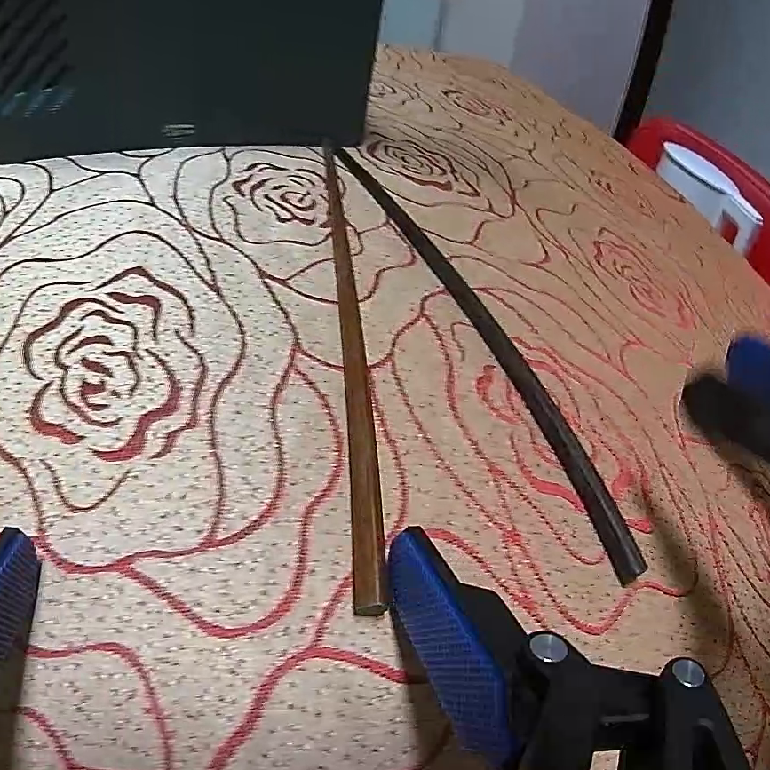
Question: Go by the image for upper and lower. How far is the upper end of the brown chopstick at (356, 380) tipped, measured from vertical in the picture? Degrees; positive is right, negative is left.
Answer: -5

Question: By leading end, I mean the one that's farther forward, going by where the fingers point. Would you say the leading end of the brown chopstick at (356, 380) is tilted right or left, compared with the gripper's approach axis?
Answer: Right.

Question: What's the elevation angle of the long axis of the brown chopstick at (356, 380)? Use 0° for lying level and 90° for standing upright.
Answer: 1 degree.

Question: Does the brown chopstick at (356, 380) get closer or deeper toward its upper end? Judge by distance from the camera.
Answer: Deeper.

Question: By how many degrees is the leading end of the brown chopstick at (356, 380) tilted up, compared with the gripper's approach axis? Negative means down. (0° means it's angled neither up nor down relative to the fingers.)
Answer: 33

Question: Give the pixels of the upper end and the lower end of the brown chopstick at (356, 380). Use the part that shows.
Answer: (325, 146) and (368, 616)

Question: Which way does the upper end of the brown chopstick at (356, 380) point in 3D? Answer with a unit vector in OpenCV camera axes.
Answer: [-0.10, -0.73, 0.67]

